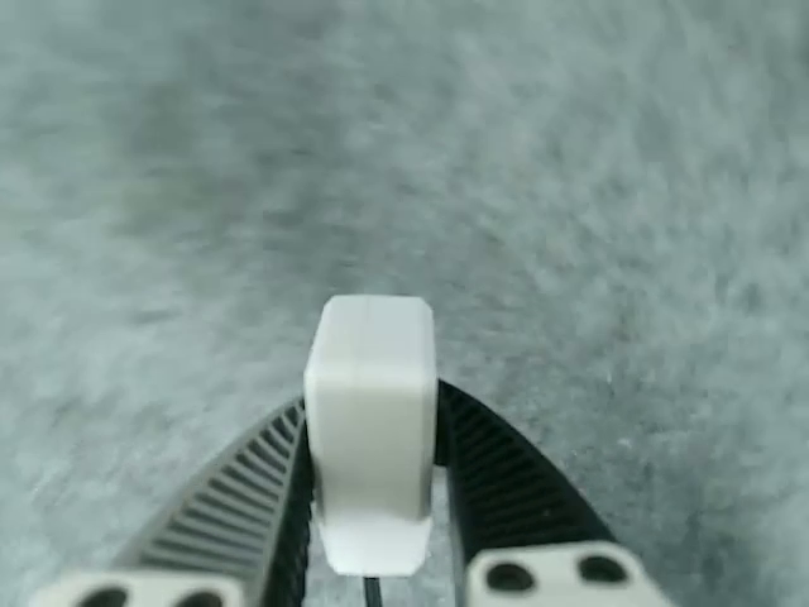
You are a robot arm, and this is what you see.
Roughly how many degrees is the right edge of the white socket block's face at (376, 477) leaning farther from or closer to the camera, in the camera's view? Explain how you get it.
Normal (right, down, forward): x=-0.03, y=0.51, z=-0.86
Result: Closer to the camera by 5°.
